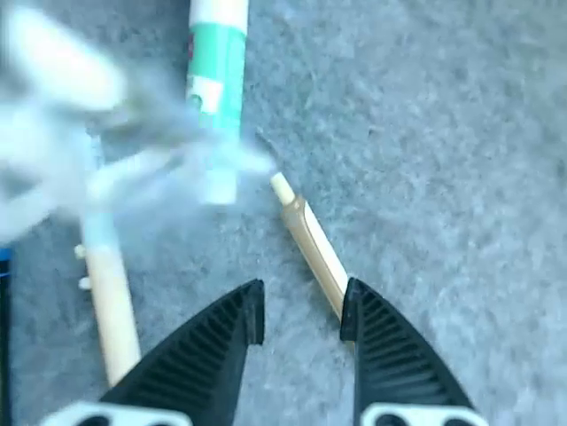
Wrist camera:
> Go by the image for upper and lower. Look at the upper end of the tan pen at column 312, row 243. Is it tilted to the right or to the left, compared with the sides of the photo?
Left
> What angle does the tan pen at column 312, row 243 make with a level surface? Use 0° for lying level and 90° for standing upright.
4 degrees
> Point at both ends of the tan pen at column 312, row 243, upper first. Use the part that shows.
column 274, row 175 and column 351, row 313
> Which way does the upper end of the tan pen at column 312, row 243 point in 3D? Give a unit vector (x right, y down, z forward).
(-0.48, -0.88, 0.01)
